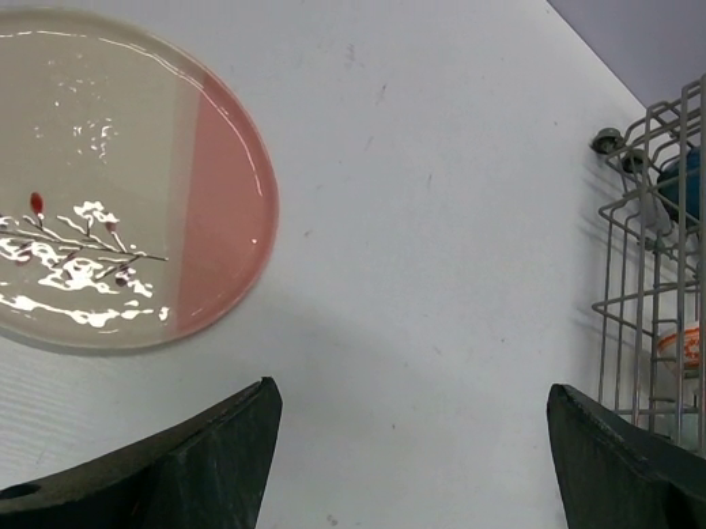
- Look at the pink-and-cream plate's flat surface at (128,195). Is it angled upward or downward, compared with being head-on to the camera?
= Up.
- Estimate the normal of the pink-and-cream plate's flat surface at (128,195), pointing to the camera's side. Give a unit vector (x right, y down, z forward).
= (0.44, -0.24, -0.86)
